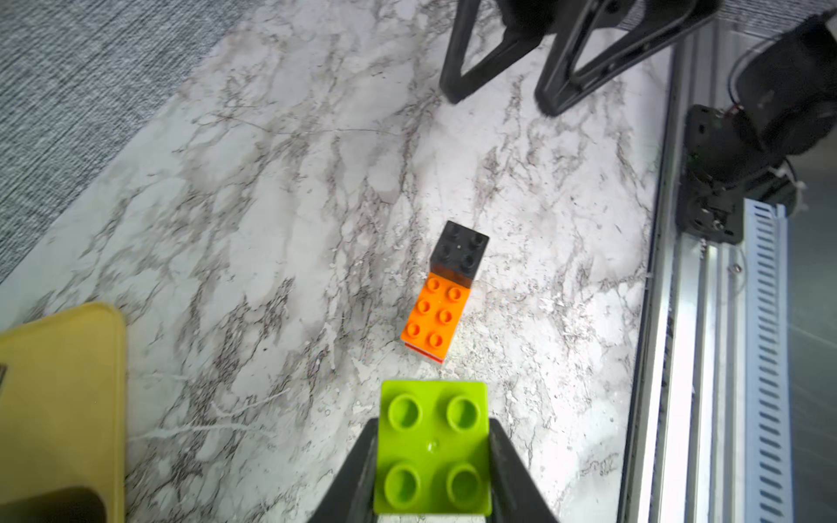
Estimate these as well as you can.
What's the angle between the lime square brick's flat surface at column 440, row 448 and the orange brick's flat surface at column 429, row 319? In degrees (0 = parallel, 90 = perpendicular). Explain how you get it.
Normal (right, down, forward): [-0.01, -0.34, -0.94]
Other normal: [0.02, -0.34, -0.94]
Result: 1°

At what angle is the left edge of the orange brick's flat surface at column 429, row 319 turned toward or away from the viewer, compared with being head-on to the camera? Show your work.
Normal (right, down, forward): [0.02, -0.34, -0.94]
Result: 3° toward

